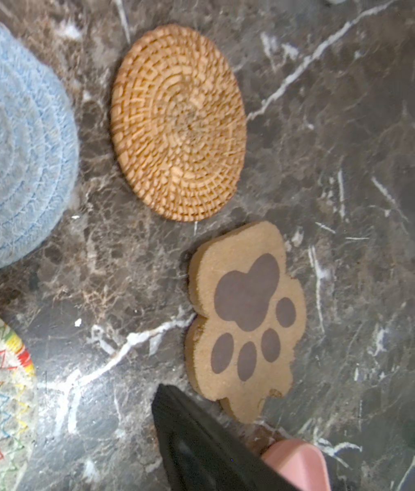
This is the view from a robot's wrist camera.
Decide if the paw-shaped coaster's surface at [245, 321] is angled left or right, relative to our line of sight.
Right

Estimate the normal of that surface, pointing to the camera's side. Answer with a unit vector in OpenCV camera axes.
x=0.82, y=0.02, z=-0.57

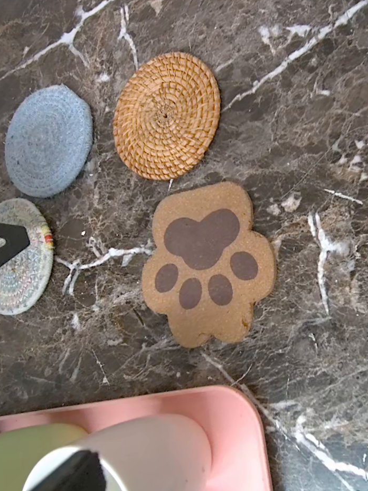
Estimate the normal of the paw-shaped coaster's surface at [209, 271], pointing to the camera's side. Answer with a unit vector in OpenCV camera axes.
x=-0.52, y=-0.13, z=-0.85

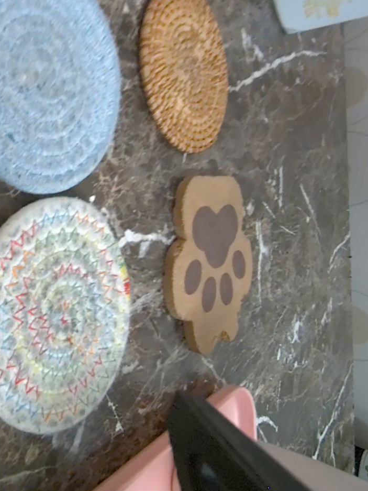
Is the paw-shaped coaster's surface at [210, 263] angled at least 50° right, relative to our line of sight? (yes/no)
Yes

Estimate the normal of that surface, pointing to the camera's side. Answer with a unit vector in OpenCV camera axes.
x=0.88, y=0.05, z=-0.47

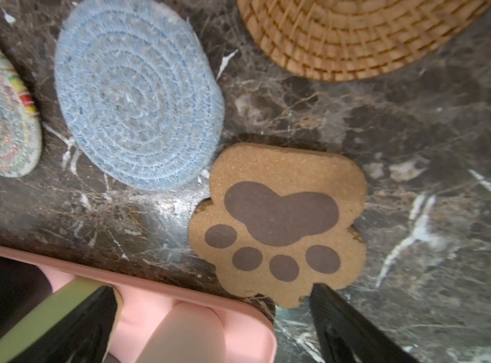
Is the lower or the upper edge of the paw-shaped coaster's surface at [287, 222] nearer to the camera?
The upper edge

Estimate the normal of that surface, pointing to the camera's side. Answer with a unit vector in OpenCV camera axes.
x=-0.09, y=0.45, z=-0.89

